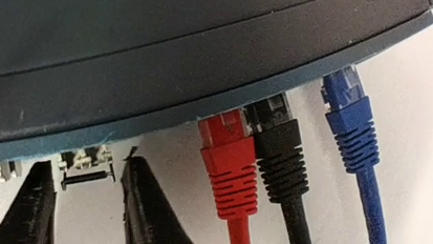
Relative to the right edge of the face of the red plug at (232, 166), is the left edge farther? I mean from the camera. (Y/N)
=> N
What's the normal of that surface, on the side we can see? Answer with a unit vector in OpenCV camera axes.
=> x=0.19, y=0.06, z=-0.98
